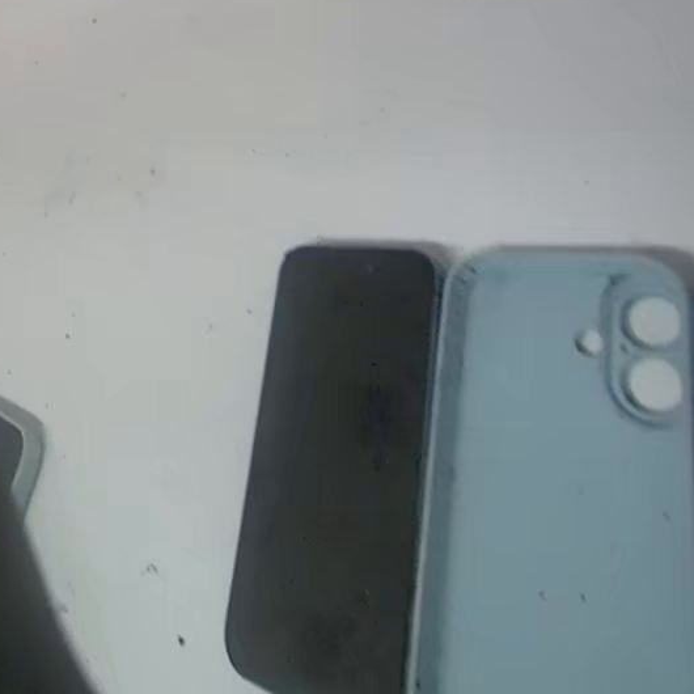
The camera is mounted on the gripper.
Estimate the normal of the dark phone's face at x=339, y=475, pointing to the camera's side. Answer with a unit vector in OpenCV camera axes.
[-0.57, -0.30, -0.77]
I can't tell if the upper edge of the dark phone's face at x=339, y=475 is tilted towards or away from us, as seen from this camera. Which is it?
Away from us
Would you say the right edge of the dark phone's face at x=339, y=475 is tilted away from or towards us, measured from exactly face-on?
Towards us
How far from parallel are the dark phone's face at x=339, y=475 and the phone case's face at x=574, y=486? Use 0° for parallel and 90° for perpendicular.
1 degree
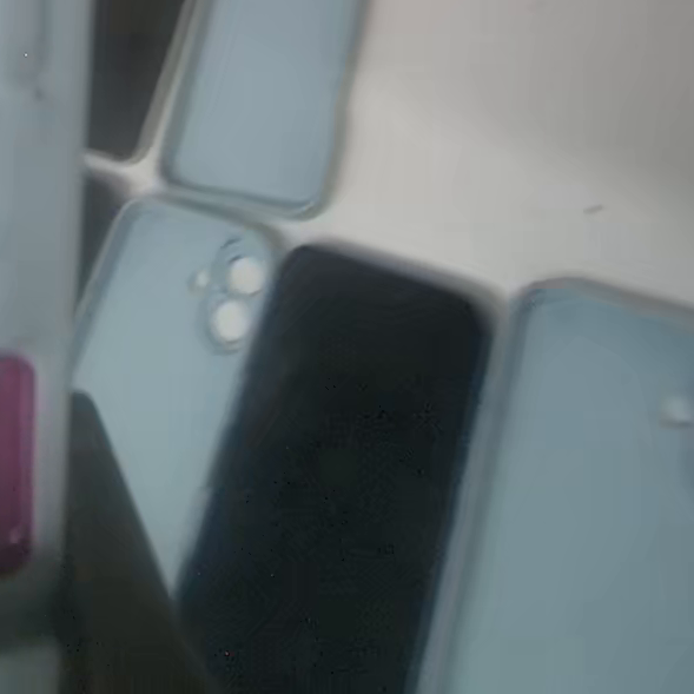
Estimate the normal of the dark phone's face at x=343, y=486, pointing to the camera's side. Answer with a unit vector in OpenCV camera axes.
[-0.24, -0.22, -0.95]
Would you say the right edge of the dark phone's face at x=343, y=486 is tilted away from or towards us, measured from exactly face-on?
Towards us
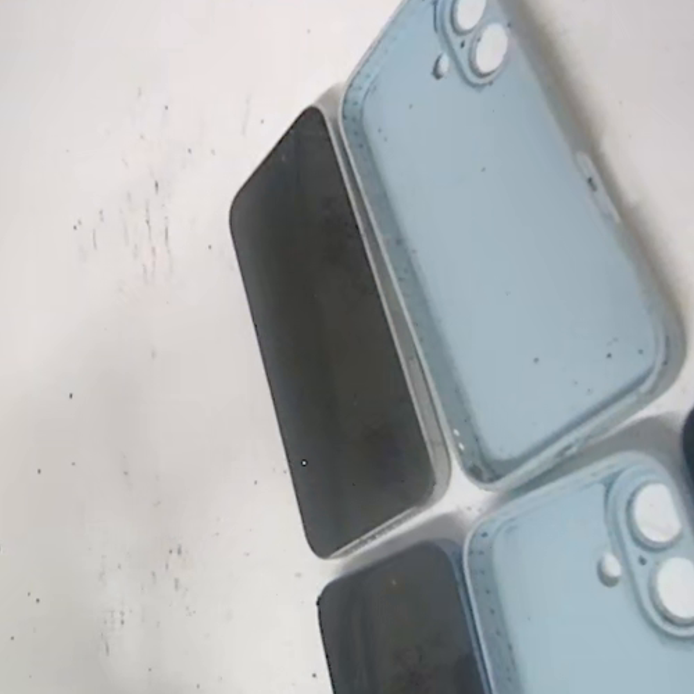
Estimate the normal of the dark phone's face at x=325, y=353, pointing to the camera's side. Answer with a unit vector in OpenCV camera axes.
[-0.75, -0.06, -0.65]
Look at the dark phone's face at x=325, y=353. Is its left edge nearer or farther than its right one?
Farther
